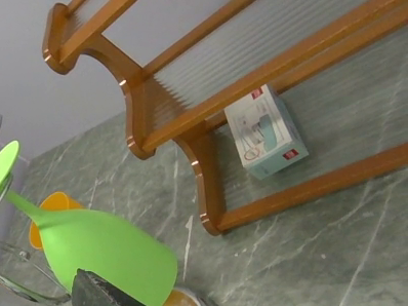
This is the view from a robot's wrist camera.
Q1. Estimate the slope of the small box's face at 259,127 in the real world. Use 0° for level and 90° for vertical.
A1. 1 degree.

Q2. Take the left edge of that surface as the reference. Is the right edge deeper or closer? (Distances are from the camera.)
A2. Closer.

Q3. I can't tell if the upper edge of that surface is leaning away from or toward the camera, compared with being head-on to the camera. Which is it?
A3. Away from the camera.

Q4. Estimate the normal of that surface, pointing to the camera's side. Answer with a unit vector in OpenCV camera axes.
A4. x=-0.57, y=-0.50, z=-0.66

